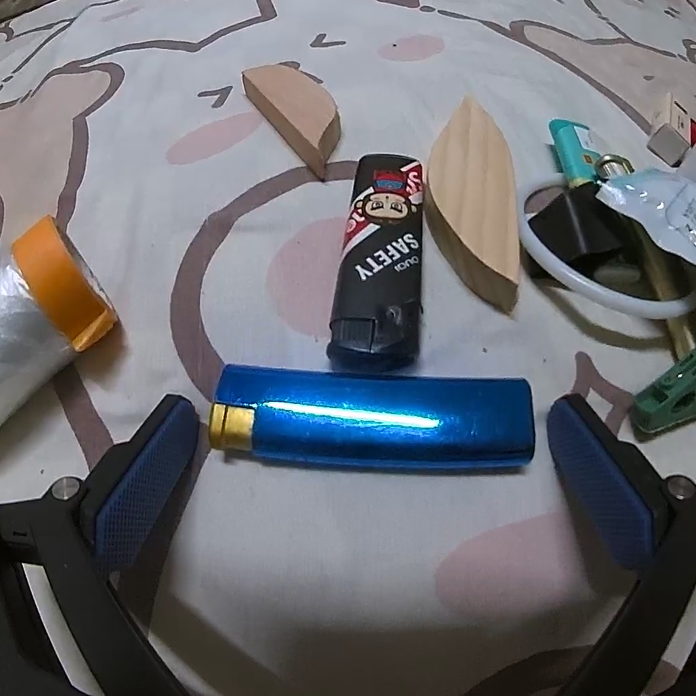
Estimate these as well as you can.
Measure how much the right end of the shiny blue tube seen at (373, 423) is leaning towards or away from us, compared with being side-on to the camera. 0°
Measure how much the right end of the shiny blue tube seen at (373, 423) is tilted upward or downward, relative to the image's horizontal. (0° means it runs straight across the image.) 2° down
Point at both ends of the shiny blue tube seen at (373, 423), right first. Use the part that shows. (534, 423) and (212, 409)
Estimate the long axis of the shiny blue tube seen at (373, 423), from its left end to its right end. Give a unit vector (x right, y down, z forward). [1.00, 0.05, -0.06]
